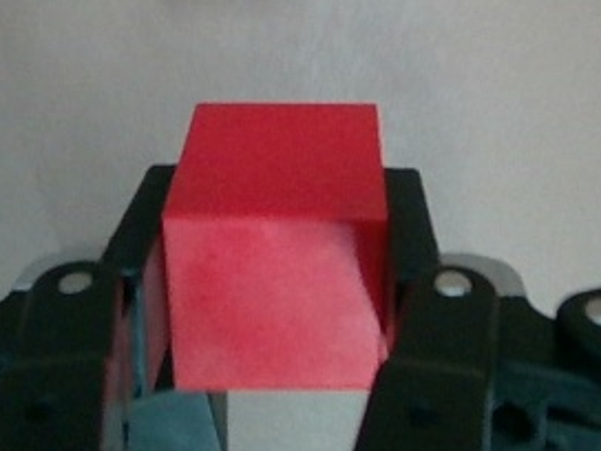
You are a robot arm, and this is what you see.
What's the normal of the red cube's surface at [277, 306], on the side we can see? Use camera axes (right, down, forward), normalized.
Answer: (-0.04, 0.45, -0.89)
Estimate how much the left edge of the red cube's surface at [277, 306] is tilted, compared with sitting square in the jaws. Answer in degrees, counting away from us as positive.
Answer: 0
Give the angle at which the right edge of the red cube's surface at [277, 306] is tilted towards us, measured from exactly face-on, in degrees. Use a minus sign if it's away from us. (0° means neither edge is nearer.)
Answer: 4
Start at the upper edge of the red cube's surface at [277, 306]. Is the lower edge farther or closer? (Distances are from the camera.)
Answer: farther
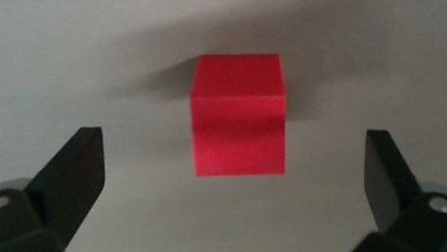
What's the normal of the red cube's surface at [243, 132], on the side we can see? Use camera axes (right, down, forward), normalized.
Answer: (-0.08, 0.53, -0.84)
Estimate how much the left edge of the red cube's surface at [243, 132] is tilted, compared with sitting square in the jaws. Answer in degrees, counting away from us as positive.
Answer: 0
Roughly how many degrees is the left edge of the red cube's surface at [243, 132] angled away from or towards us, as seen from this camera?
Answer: 3° away from us
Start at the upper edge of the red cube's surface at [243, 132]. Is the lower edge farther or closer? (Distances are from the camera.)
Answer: farther
